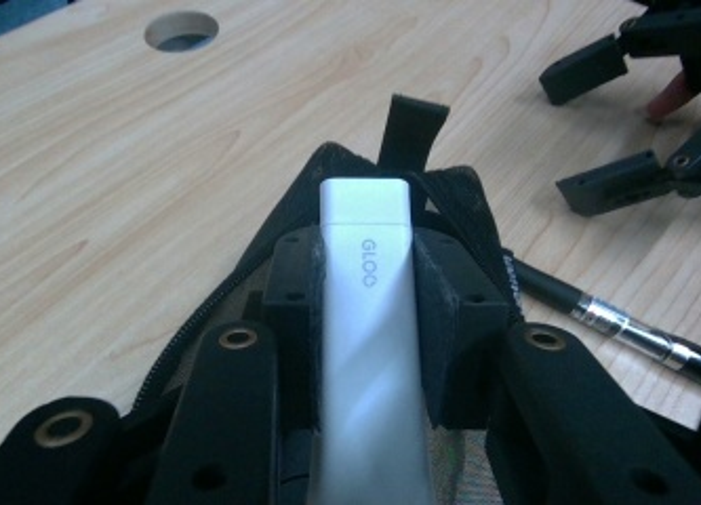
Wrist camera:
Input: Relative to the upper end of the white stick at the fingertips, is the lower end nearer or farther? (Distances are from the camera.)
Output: Nearer
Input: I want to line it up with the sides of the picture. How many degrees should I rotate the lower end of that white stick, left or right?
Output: Turn it left by 1 degree
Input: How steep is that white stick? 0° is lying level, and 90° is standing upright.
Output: 13 degrees
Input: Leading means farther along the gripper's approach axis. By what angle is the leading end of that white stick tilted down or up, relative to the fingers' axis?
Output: Up by 53 degrees
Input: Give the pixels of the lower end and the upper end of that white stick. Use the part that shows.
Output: <372, 504> and <368, 177>
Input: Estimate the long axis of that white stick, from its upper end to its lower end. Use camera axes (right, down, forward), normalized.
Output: (0.00, 0.94, -0.34)
